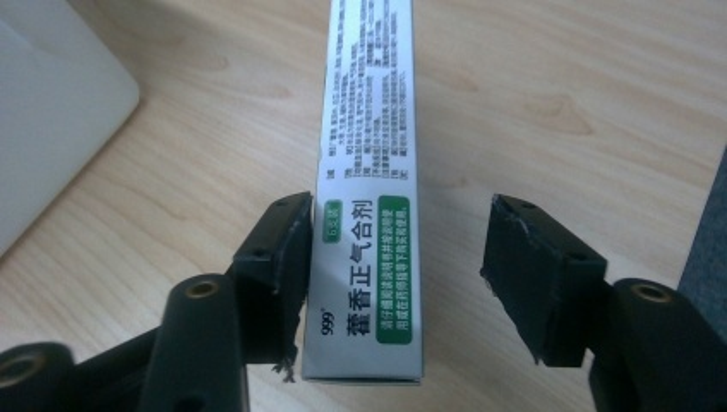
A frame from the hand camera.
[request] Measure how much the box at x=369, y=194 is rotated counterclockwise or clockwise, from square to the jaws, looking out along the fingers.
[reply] Clockwise by 1°.
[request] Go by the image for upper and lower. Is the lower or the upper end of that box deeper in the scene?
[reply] The upper end.
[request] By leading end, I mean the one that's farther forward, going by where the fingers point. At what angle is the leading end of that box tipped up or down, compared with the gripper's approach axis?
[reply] Up by 51°.
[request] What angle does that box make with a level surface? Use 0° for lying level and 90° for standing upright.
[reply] 0°.
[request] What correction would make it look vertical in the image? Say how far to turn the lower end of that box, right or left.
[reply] Turn it right by 1°.
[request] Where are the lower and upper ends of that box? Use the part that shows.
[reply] x=367, y=381 and x=371, y=1
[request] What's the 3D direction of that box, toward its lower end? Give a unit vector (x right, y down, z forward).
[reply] (-0.01, 0.93, -0.36)
